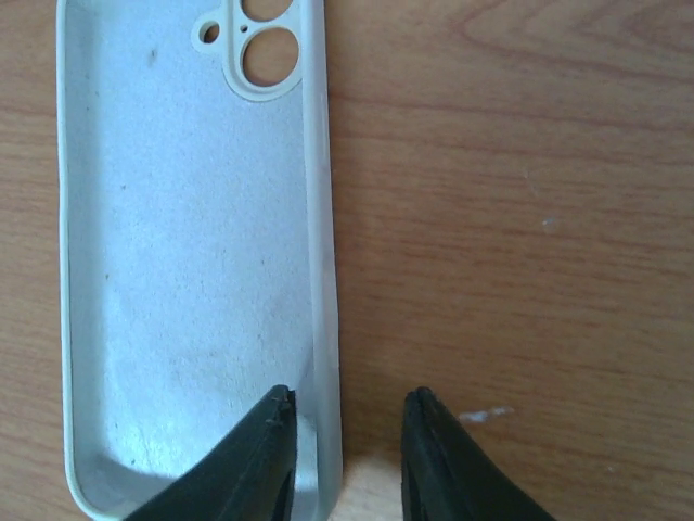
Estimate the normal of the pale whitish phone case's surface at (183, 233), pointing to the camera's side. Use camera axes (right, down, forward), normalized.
x=-0.26, y=-0.01, z=-0.97

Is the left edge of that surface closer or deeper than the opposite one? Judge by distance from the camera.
deeper

